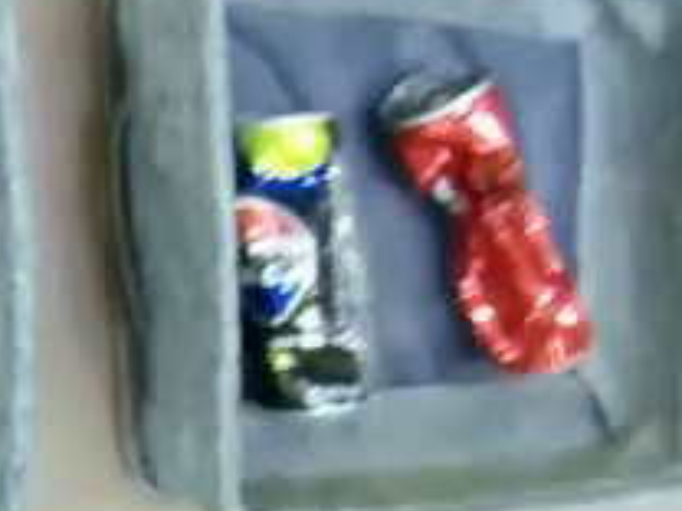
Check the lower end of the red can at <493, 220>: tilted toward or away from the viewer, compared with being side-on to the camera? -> Away from the viewer
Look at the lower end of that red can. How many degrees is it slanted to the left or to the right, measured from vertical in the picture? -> 20° to the right
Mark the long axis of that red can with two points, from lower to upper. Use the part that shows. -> <544, 375> and <431, 68>
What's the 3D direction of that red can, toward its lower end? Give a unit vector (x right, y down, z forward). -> x=0.36, y=0.88, z=0.32
